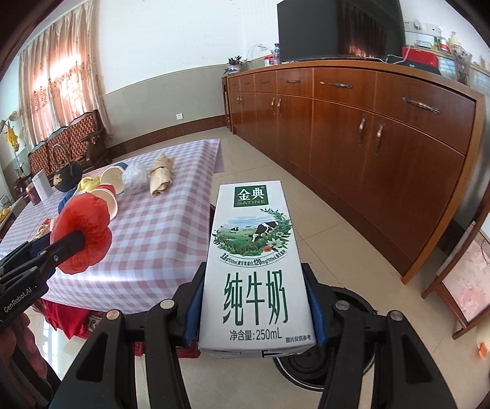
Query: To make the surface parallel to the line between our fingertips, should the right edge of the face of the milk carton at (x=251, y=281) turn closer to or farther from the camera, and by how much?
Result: turn it 4° farther from the camera
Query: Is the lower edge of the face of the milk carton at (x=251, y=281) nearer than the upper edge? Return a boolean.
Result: true
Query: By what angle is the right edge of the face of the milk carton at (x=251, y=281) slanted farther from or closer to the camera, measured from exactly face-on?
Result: 5° closer to the camera
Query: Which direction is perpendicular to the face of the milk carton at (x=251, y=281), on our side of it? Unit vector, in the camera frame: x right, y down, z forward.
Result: [-0.10, -0.78, -0.62]
